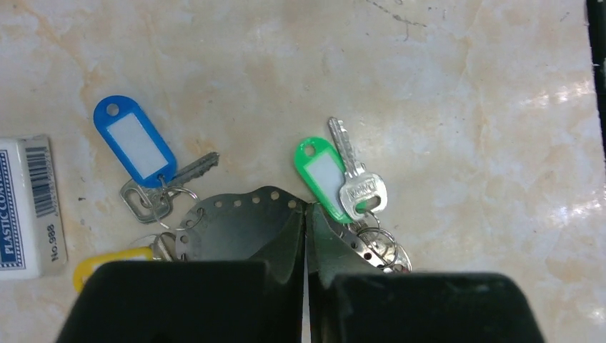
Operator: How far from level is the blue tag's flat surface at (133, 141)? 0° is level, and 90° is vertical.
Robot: 6 degrees
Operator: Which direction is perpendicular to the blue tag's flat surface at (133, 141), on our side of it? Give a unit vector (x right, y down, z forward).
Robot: [0.10, 0.05, -0.99]
